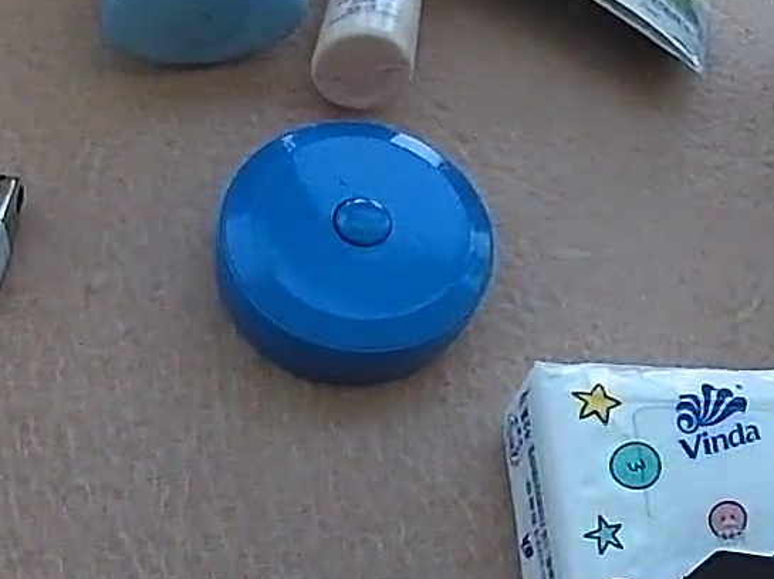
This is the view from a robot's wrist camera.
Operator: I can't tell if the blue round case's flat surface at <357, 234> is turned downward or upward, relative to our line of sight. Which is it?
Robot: Up
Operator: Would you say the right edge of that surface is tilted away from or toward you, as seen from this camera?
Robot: Away
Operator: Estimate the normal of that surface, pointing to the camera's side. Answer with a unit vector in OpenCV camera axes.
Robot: (0.23, -0.50, -0.83)
